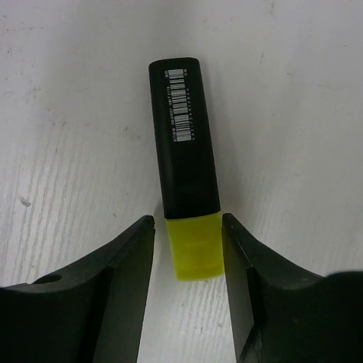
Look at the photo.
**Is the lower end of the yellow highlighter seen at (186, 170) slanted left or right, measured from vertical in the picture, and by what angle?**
7° right

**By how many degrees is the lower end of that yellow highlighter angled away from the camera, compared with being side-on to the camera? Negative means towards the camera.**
2

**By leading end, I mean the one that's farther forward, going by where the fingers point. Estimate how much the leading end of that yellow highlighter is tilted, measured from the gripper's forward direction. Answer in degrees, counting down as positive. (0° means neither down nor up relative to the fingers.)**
-44

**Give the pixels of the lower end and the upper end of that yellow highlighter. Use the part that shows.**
(200, 279) and (172, 58)

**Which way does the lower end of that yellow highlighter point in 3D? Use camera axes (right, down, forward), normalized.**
(0.13, 0.99, 0.06)

